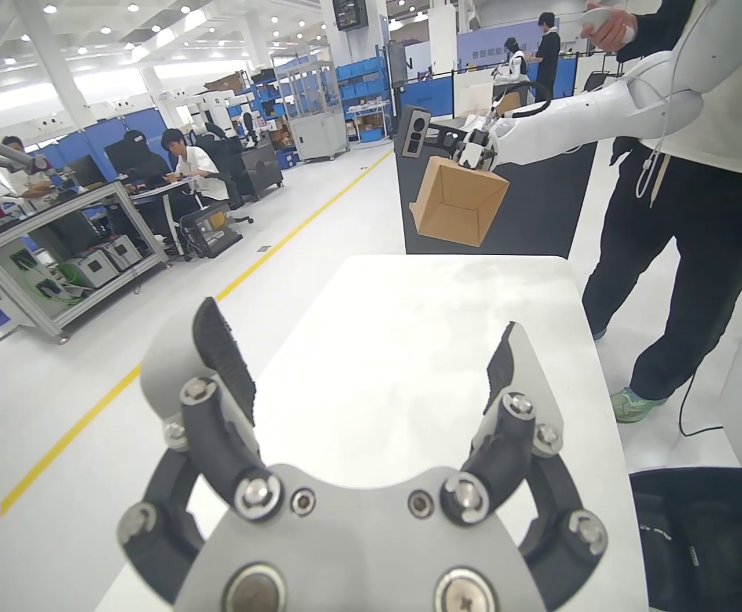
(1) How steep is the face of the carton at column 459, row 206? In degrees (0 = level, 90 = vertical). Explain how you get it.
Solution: Normal (right, down, forward): x=0.02, y=0.60, z=-0.80
Up: x=-0.19, y=-0.77, z=-0.61
Result: 89 degrees
